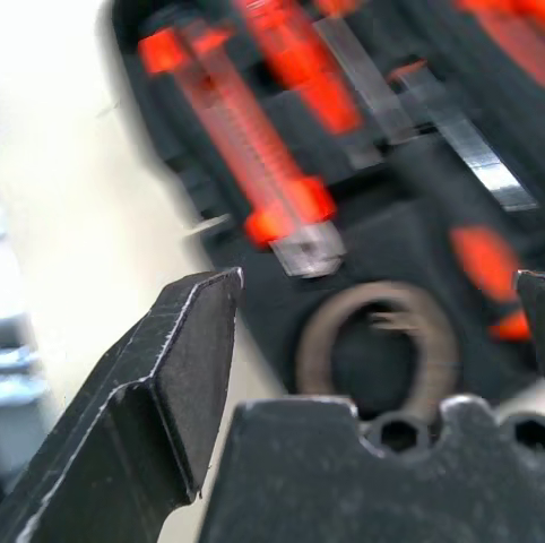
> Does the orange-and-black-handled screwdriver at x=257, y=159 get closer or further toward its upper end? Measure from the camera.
Further
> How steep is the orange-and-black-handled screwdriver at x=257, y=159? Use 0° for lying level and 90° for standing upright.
1 deg
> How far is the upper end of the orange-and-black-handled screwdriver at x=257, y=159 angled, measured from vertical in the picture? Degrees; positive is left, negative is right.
30
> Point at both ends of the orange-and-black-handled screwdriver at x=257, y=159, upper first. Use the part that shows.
x=178, y=19 and x=324, y=277
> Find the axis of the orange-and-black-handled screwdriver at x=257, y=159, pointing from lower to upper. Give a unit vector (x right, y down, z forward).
[-0.44, -0.83, 0.36]
